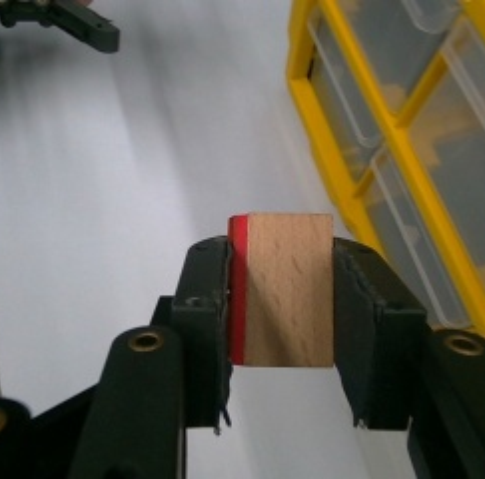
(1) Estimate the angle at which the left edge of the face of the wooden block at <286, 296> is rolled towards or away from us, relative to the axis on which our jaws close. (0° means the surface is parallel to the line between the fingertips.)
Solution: Away from us by 2°.
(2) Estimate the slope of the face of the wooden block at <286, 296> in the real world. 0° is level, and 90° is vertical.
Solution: 13°.
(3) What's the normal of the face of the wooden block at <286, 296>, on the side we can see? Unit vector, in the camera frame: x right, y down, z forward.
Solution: [-0.01, -0.12, -0.99]
